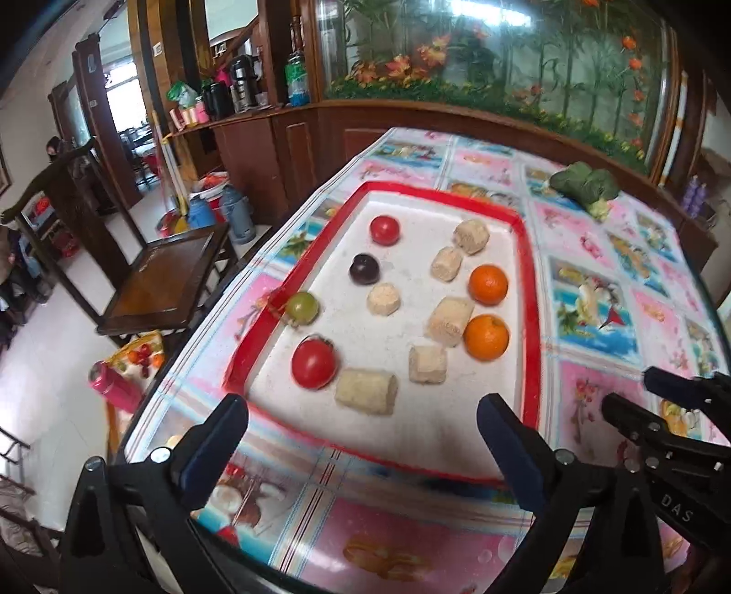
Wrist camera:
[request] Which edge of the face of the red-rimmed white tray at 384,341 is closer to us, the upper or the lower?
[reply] lower
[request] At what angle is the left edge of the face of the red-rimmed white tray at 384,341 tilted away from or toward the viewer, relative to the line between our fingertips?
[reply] away by 3 degrees
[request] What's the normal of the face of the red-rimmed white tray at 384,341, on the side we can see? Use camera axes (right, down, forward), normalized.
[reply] x=-0.03, y=-0.66, z=-0.75
